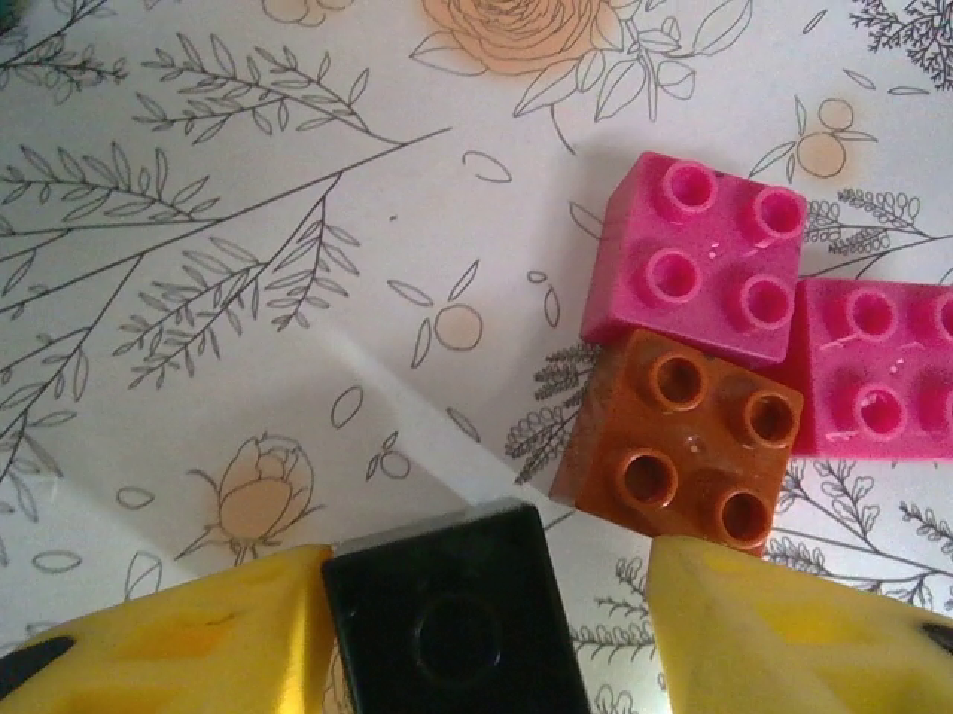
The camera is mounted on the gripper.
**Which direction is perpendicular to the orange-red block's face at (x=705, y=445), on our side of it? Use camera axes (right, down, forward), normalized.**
[0.07, -0.12, -0.99]

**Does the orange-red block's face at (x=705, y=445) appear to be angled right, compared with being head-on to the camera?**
Yes.

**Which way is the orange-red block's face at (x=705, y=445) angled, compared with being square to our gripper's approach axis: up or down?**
Up.

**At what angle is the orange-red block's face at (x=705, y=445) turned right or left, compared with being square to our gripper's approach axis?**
Right by 6°.

